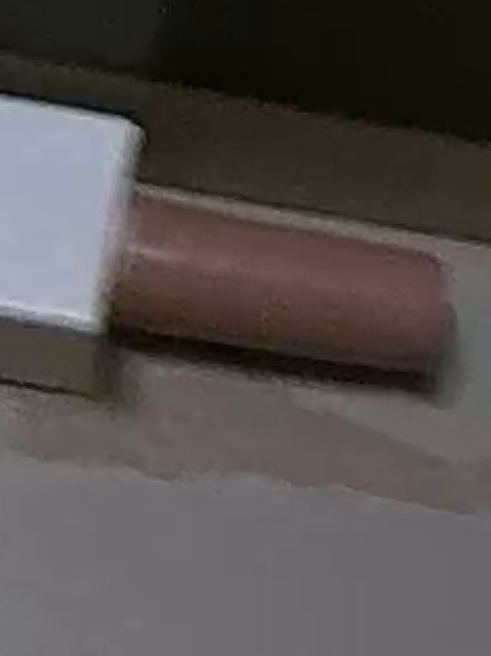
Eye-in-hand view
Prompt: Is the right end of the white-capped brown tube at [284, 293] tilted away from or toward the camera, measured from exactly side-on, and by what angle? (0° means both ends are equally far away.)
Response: 4° away

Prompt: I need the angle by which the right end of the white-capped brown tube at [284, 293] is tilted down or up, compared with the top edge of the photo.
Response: 10° down

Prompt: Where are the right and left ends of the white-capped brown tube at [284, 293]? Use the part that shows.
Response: [451, 322] and [118, 262]

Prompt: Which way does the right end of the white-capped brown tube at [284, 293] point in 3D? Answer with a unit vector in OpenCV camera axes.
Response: [0.99, 0.16, 0.05]

